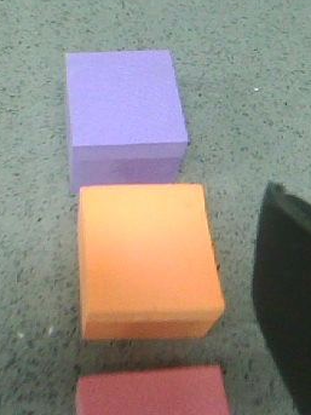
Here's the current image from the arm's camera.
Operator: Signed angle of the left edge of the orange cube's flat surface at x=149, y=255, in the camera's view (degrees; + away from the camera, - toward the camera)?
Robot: -7
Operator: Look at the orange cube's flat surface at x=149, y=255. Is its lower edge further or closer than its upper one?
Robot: closer
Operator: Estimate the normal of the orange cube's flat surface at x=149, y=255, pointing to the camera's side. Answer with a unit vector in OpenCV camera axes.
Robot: [0.12, -0.41, -0.90]
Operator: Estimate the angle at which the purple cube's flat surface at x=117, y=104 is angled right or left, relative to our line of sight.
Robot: right by 5 deg
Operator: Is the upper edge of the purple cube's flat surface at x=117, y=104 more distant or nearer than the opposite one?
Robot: more distant
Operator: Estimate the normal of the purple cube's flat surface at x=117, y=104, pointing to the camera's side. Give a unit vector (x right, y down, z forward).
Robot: [0.13, -0.38, -0.91]
